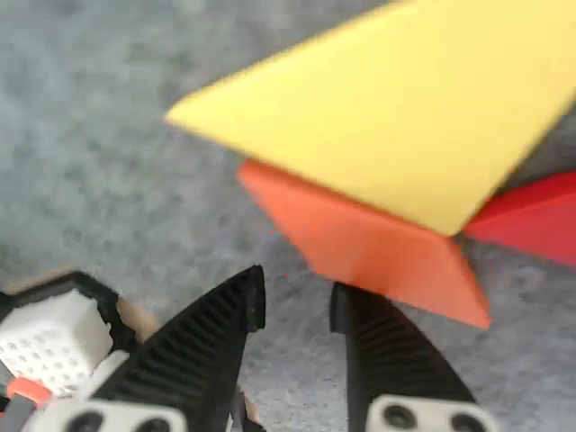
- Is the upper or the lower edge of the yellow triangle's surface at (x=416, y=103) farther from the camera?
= lower
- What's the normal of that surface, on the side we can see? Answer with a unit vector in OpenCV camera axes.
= (-0.28, 0.58, -0.76)
